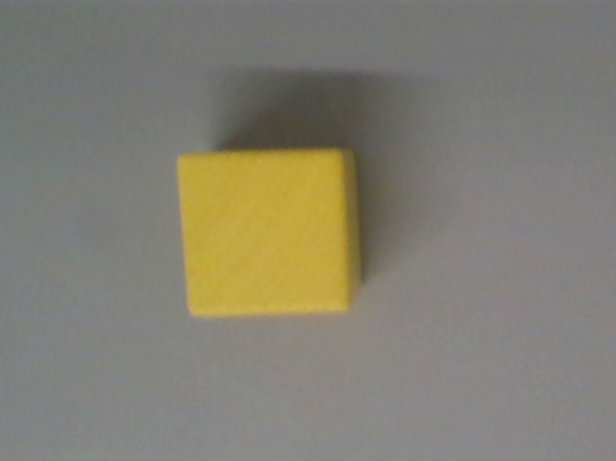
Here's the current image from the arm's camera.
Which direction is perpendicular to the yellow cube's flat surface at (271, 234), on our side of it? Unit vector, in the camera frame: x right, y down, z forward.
[-0.11, 0.07, -0.99]
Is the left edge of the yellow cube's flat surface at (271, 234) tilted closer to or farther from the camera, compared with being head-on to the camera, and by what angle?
8 deg farther
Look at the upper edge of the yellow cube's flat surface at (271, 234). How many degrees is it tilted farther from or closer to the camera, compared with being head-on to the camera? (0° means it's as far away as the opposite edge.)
4 deg closer
